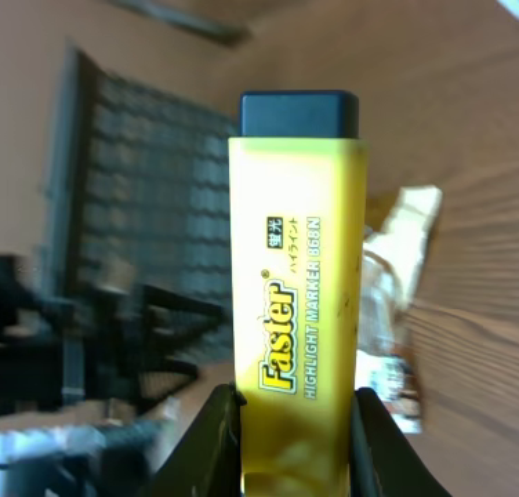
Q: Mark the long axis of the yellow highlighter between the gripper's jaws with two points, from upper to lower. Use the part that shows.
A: [299, 91] and [295, 496]
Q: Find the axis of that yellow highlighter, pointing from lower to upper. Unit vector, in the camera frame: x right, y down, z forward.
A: [0.00, -0.98, -0.18]
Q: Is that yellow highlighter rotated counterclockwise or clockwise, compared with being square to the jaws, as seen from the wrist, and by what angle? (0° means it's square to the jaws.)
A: 0°.
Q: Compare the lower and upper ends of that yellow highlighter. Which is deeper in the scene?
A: The lower end.
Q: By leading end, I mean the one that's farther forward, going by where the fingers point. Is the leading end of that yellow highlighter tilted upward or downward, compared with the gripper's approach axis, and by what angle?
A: Upward by 75°.
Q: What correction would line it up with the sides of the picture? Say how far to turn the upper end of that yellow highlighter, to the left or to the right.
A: Turn it to the left by 1°.
